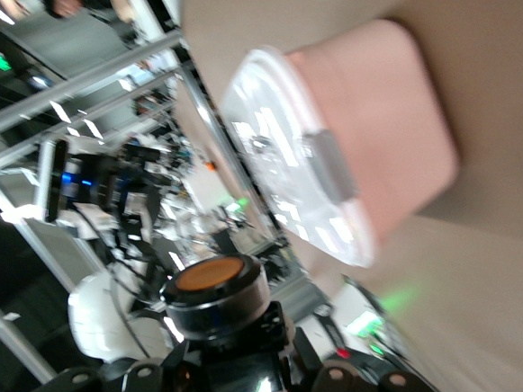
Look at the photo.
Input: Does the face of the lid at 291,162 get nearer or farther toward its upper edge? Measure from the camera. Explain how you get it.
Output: Normal (right, down, forward): x=-0.86, y=0.49, z=-0.17
Result: nearer
